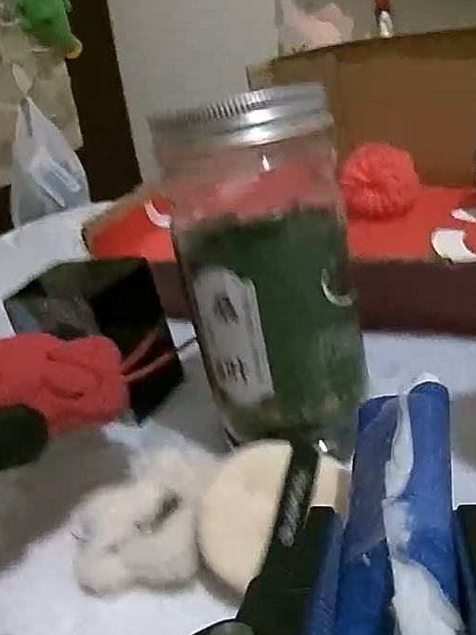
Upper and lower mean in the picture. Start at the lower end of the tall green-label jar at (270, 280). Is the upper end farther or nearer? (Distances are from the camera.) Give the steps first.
Ends: upper (239, 94); lower (308, 466)
Axis, lower to upper (right, down, forward): (-0.21, -0.92, -0.32)
Result: nearer
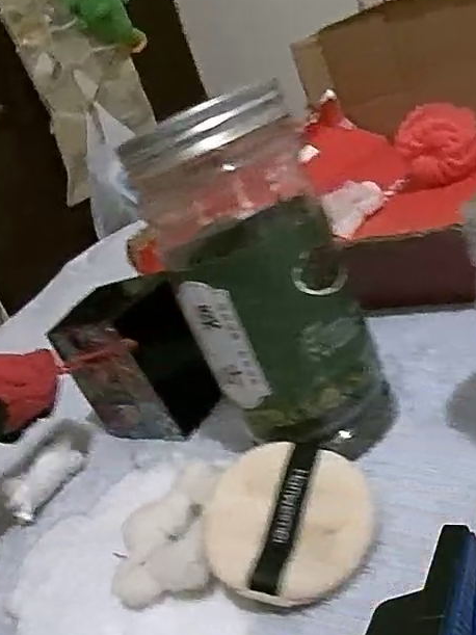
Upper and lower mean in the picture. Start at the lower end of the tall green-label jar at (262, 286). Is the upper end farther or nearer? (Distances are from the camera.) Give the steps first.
Ends: upper (197, 105); lower (341, 463)
Axis, lower to upper (right, down, forward): (-0.40, -0.88, -0.25)
Result: nearer
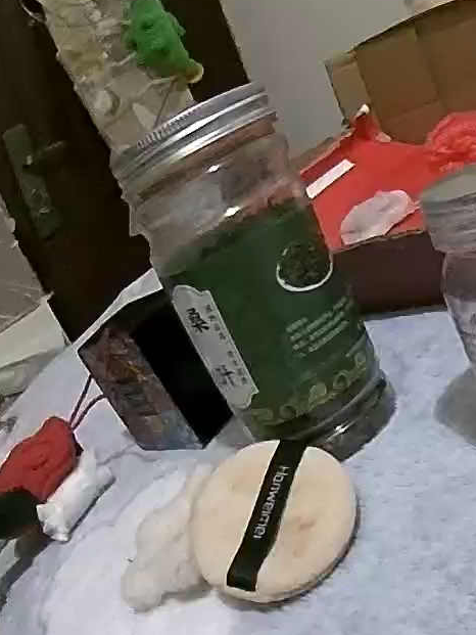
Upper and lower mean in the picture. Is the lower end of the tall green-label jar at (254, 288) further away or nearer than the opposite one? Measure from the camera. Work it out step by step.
Ends: lower (354, 452); upper (169, 119)
Axis, upper to lower (right, down, forward): (0.53, 0.83, 0.17)
Result: further away
